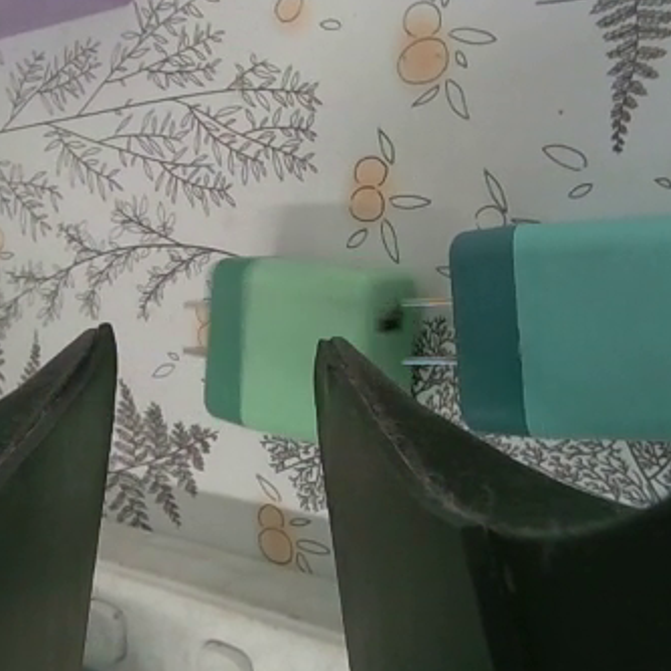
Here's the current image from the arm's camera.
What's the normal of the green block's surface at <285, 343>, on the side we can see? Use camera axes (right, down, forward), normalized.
[-0.43, 0.06, -0.90]
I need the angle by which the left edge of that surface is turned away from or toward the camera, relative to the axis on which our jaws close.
33° away.
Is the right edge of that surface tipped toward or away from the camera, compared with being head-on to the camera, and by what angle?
29° toward.
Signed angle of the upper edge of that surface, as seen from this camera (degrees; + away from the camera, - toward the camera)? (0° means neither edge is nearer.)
-4
